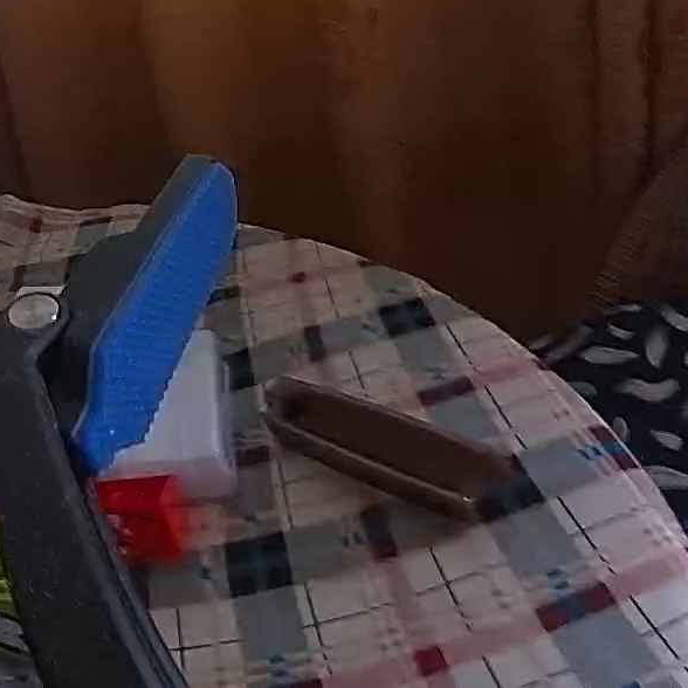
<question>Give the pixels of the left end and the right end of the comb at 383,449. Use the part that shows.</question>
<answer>264,394 and 507,496</answer>
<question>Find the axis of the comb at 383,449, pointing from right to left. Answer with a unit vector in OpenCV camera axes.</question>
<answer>x=-0.70, y=-0.26, z=0.66</answer>
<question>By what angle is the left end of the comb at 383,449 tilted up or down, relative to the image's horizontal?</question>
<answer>23 degrees up</answer>
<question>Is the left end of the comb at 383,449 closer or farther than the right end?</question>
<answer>farther</answer>
